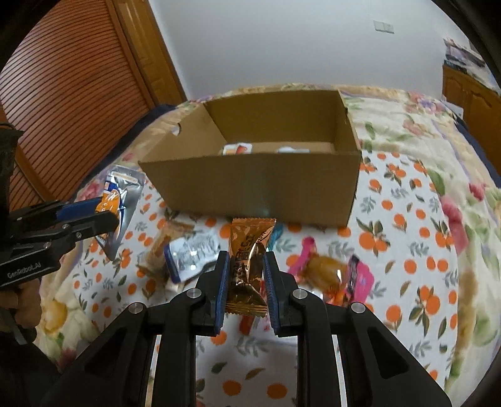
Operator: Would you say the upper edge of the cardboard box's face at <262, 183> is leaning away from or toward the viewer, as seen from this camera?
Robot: Toward the viewer.
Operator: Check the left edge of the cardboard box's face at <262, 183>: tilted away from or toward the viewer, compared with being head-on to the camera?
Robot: Away from the viewer.
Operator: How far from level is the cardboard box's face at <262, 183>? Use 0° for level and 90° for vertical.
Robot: 88 degrees.
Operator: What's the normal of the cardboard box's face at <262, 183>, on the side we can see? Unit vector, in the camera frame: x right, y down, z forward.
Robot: (-0.27, 0.77, -0.58)
